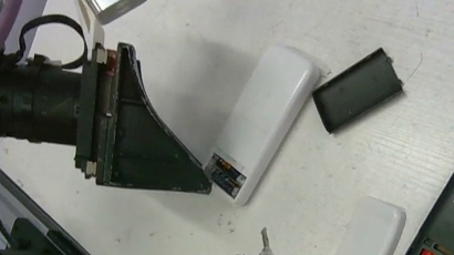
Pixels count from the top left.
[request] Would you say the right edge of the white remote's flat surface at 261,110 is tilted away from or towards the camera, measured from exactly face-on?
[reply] Towards the camera
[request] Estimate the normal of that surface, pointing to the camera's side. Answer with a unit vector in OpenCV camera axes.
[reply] (-0.63, -0.24, -0.74)
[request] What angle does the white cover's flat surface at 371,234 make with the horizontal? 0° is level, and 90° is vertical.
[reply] 6°
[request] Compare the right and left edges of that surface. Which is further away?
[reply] The left edge
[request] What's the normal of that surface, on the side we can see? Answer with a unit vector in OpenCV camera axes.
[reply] (-0.68, -0.29, -0.67)
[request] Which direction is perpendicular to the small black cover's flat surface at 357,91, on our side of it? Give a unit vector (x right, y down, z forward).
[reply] (-0.61, -0.30, -0.74)
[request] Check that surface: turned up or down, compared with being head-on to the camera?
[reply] Up
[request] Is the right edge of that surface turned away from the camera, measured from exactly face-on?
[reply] Nope
